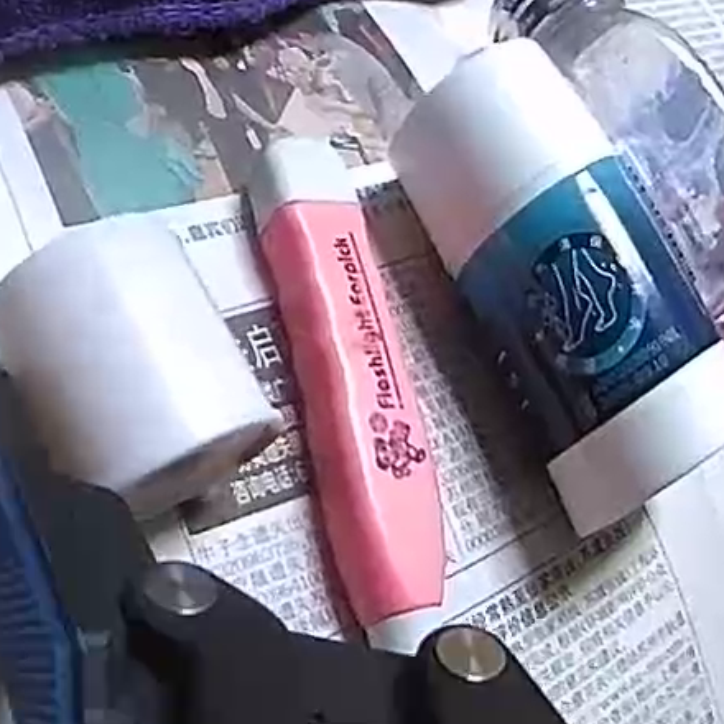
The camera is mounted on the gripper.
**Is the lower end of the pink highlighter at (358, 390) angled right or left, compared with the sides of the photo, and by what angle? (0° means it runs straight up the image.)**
14° right

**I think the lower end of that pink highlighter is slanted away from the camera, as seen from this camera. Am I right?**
no

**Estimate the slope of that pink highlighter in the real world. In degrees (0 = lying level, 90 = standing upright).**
1°

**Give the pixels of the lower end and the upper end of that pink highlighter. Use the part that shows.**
(410, 648) and (281, 136)

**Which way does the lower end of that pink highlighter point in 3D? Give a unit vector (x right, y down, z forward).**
x=0.28, y=0.90, z=-0.34

